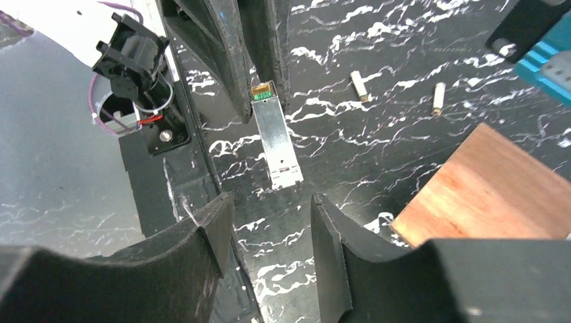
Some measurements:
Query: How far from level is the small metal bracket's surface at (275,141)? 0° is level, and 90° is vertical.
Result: 5°
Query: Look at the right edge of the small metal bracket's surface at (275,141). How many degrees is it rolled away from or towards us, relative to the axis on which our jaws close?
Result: 4° towards us
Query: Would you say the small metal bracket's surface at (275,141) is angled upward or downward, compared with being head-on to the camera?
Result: upward
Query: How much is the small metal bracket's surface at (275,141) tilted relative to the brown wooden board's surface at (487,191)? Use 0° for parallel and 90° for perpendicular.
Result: 5°
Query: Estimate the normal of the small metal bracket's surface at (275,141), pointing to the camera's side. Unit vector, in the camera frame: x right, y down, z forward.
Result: x=-0.06, y=-0.28, z=-0.96
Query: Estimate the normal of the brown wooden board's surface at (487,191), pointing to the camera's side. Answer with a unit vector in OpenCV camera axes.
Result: x=-0.05, y=-0.36, z=-0.93
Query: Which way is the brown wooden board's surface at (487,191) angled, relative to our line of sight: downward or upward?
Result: upward
